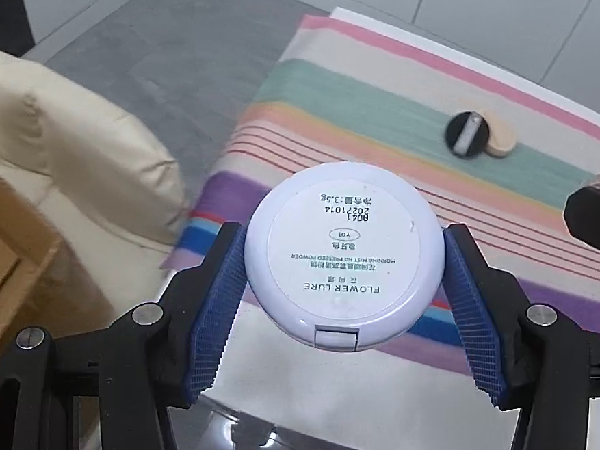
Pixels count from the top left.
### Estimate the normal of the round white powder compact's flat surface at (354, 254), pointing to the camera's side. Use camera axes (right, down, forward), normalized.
(-0.04, -0.36, -0.93)

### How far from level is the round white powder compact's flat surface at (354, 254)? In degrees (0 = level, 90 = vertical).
11°

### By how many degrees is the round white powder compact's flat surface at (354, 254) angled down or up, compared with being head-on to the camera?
17° up

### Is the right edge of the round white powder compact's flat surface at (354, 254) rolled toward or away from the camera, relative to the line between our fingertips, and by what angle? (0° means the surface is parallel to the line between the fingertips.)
2° away

